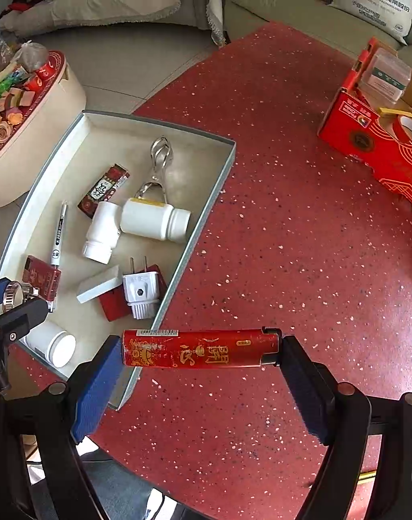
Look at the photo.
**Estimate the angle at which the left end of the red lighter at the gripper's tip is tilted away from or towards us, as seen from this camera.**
0°

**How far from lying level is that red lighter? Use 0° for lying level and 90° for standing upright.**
5°

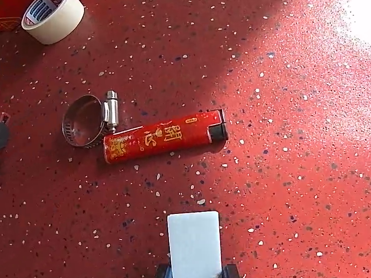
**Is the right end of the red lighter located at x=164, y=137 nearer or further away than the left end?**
nearer

